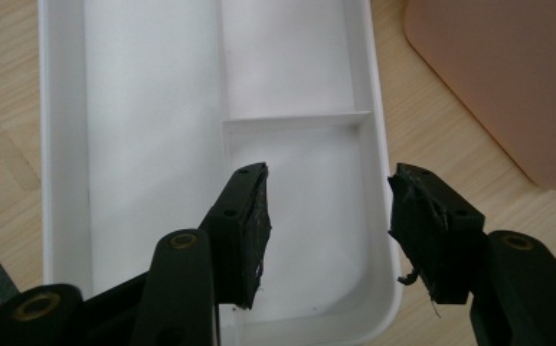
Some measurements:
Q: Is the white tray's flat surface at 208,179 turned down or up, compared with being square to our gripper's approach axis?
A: Up.
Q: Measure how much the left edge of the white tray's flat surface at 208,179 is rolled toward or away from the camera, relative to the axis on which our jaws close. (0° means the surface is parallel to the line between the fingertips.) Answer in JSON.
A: {"direction": "toward", "degrees": 6}
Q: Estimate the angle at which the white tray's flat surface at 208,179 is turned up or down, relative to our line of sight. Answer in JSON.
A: {"direction": "up", "degrees": 4}
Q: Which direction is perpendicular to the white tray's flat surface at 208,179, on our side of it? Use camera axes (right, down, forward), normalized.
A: [0.01, -0.09, -1.00]
